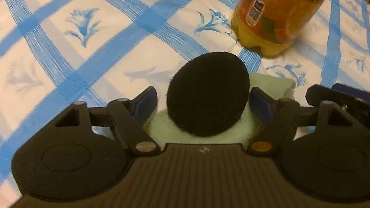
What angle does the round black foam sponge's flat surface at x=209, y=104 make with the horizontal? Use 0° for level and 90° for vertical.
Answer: 27 degrees
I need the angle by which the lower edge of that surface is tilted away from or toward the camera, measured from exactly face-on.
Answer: Away from the camera by 4 degrees
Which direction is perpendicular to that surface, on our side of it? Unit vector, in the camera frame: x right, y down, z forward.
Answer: x=-0.11, y=0.06, z=-0.99
